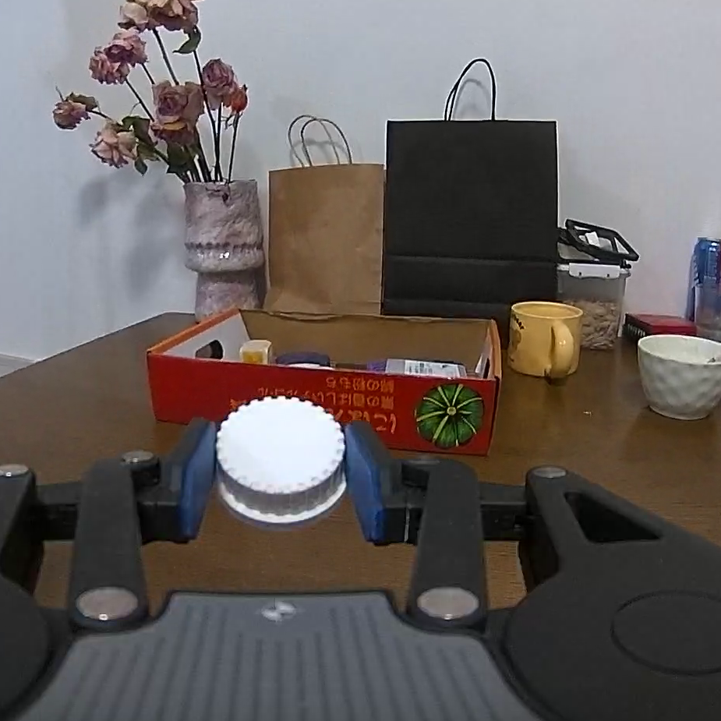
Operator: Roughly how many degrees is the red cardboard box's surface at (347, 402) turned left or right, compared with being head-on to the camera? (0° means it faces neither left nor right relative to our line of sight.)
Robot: 13 degrees left
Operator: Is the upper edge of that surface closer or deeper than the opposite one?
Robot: closer
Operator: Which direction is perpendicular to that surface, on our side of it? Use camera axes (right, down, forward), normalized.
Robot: (-0.19, 0.32, -0.93)
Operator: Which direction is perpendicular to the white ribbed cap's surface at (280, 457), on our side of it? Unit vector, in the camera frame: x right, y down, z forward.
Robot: (0.07, -0.75, -0.66)
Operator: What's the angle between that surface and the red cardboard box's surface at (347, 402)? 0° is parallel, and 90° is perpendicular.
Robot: 69 degrees
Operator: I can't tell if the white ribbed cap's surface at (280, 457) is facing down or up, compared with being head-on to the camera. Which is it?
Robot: up
